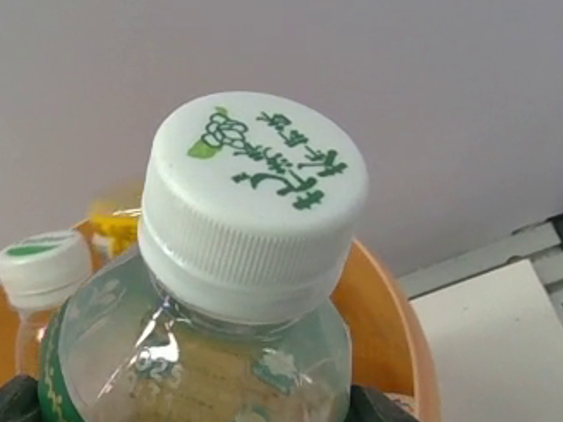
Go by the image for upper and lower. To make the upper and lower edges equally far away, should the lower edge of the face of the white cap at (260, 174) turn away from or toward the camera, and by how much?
Turn it away from the camera by 48°.
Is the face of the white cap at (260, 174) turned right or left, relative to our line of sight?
Right.
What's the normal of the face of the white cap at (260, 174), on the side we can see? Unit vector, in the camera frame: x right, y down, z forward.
x=0.19, y=-0.70, z=-0.68
